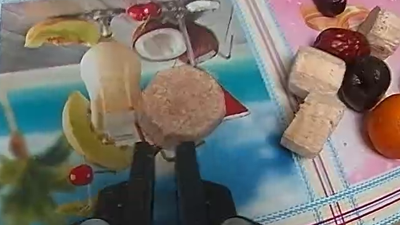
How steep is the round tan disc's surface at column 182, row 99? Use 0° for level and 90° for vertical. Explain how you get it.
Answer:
Normal (right, down, forward): x=0.11, y=-0.47, z=-0.88
Up: x=0.18, y=-0.48, z=-0.86
Result: 4°
